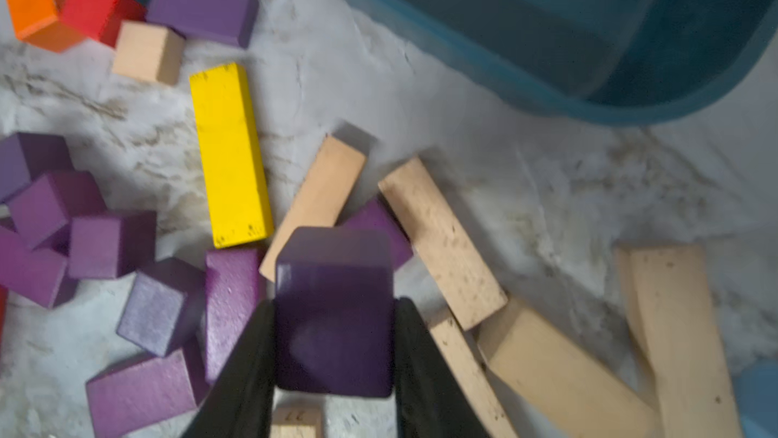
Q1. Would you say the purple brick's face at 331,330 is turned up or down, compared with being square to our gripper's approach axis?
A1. Up

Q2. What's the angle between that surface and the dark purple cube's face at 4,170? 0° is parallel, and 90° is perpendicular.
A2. 4 degrees

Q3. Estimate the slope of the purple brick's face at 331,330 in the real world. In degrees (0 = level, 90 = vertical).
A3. 5 degrees

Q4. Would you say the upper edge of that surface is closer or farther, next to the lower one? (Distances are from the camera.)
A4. Closer

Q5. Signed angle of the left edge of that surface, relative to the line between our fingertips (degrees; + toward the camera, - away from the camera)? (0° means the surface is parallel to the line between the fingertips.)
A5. -3

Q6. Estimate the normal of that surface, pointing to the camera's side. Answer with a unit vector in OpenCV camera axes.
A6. [0.09, 0.14, -0.99]

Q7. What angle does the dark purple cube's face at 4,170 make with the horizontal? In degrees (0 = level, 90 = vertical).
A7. 1 degree

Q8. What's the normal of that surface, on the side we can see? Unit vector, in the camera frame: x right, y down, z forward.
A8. [0.01, 0.12, -0.99]

